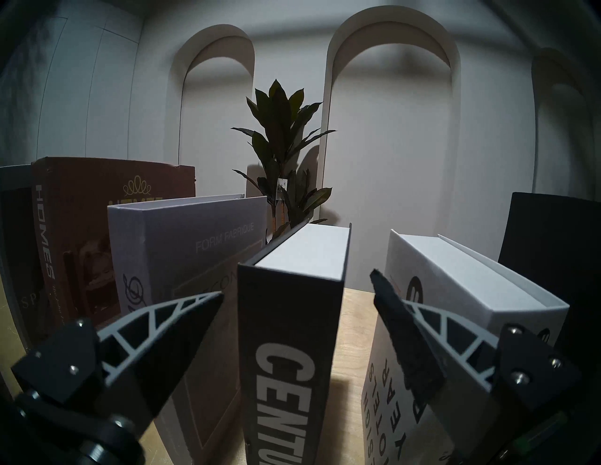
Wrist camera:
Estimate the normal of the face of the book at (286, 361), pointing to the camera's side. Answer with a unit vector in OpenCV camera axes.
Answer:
x=-0.22, y=0.20, z=-0.95
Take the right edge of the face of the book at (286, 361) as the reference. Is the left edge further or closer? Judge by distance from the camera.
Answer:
further
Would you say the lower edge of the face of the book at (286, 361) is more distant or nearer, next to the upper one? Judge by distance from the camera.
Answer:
more distant
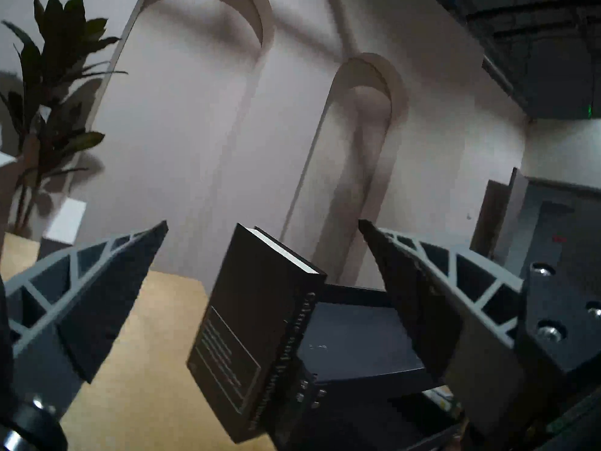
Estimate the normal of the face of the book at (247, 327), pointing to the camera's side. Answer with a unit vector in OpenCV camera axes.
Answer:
x=-0.68, y=-0.15, z=-0.72
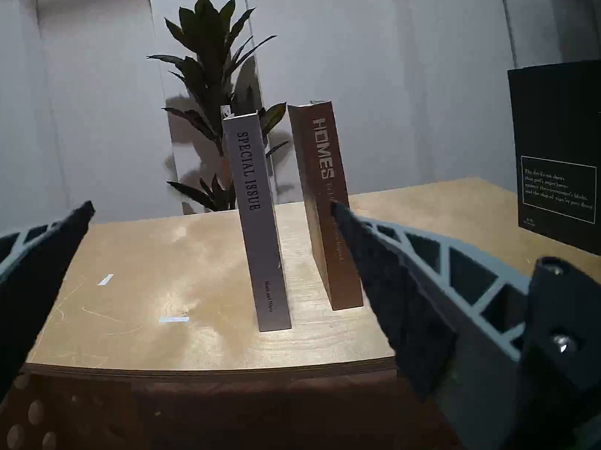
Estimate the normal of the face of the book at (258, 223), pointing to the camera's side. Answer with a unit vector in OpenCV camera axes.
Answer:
x=0.11, y=0.34, z=-0.93
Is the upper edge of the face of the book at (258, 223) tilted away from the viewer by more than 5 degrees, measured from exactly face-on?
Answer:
no
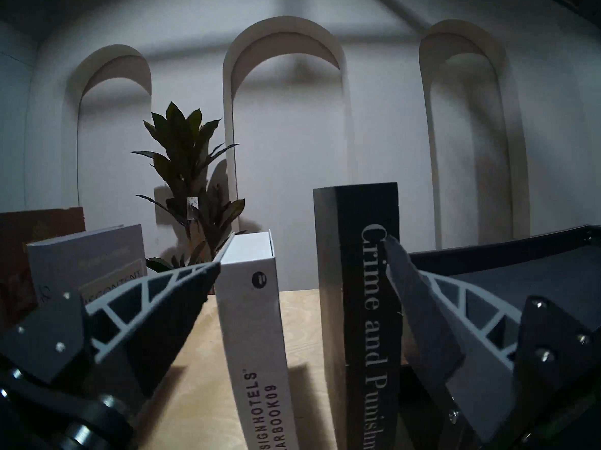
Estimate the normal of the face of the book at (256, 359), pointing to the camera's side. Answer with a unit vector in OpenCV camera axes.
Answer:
x=0.16, y=0.11, z=-0.98
